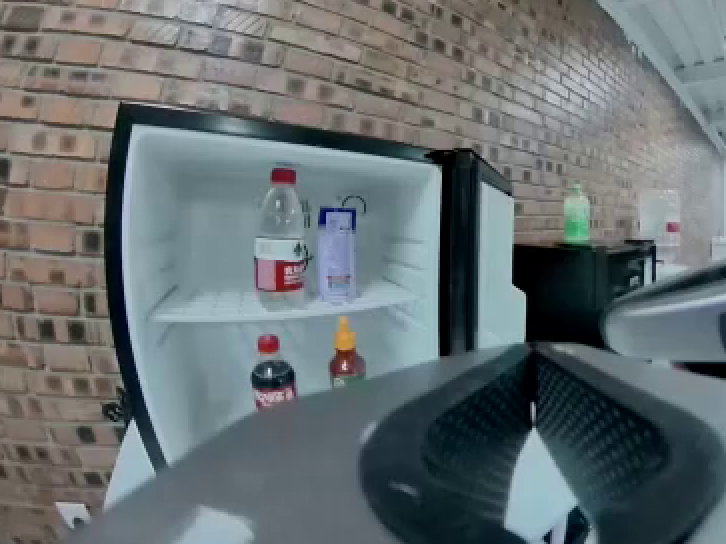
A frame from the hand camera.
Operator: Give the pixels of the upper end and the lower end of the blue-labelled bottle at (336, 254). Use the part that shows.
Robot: (336, 208) and (337, 300)
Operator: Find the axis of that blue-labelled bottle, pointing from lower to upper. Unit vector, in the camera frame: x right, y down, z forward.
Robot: x=-0.02, y=-0.98, z=-0.17
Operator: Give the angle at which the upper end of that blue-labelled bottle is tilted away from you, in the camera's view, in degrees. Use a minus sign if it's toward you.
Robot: -7
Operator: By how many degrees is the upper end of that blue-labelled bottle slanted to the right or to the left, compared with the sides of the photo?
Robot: 1° left
